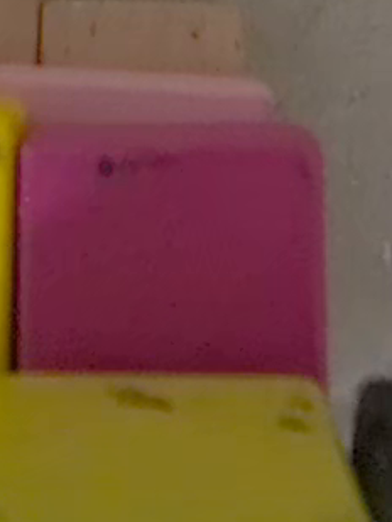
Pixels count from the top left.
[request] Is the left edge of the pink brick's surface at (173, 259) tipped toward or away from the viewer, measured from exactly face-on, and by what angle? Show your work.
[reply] Normal (right, down, forward): x=0.04, y=0.22, z=-0.97
Result: toward the viewer by 2 degrees
